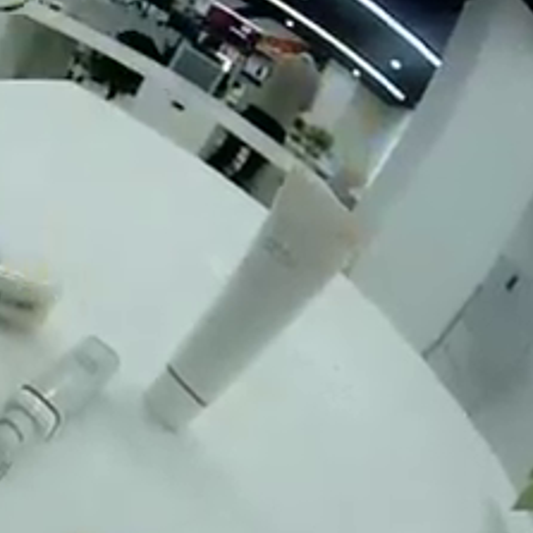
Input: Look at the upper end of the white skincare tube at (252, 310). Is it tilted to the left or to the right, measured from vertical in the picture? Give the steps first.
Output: Ends: upper (335, 194); lower (156, 419)
Result: right
